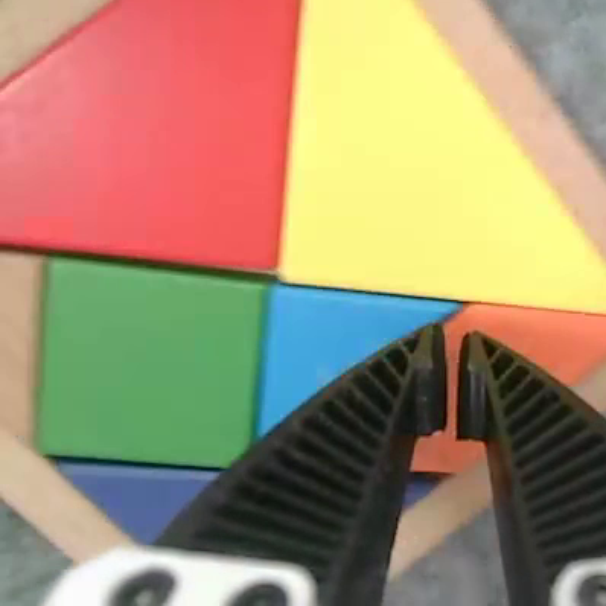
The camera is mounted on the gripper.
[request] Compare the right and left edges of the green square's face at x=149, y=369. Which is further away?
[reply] Left
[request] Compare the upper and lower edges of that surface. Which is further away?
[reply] Lower
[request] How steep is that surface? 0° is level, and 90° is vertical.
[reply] 2°
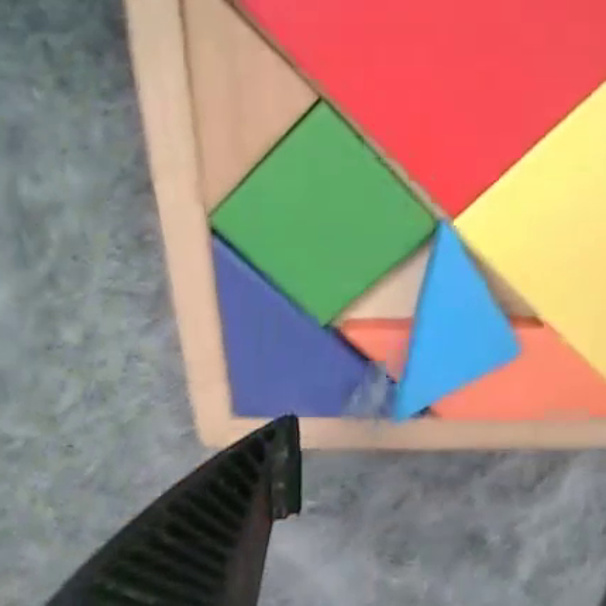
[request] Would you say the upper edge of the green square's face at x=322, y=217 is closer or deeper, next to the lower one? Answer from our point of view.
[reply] Closer
